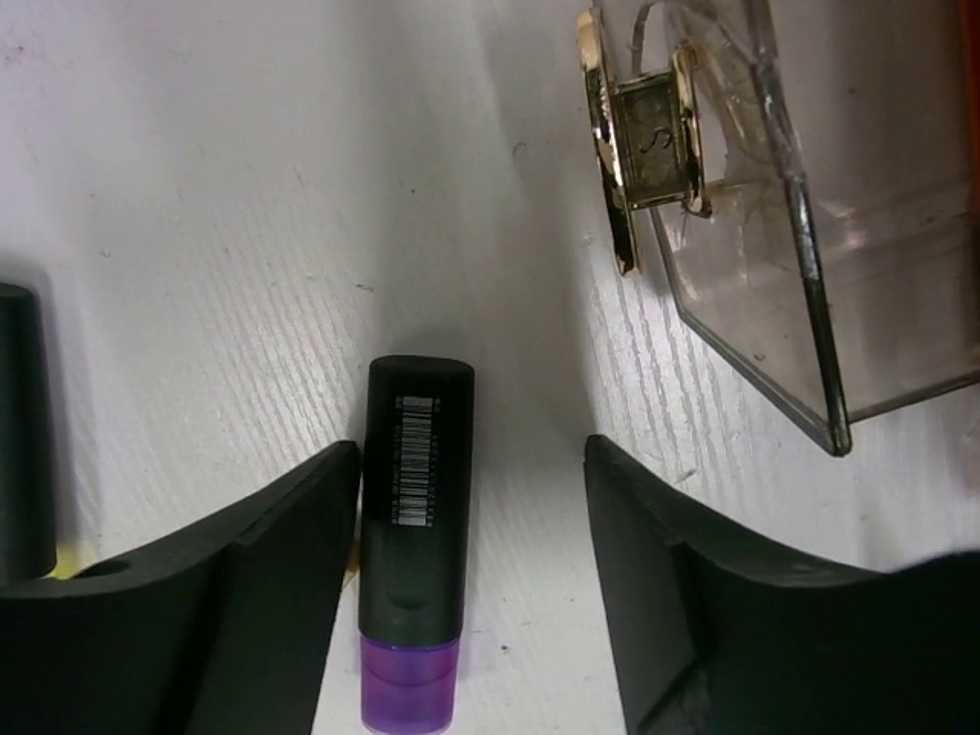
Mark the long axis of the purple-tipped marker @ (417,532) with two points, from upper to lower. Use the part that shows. (430,357) and (403,734)
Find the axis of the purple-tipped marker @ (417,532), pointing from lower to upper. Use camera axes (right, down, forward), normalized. x=0.10, y=-0.95, z=-0.28
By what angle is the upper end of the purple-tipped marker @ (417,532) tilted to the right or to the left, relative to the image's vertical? 4° right
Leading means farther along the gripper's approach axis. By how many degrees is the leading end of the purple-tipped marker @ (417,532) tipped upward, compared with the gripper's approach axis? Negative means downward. 57
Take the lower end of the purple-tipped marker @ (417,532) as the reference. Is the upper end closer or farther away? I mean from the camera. closer
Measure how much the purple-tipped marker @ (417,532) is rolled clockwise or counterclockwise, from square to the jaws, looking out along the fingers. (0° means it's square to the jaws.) 8° CW
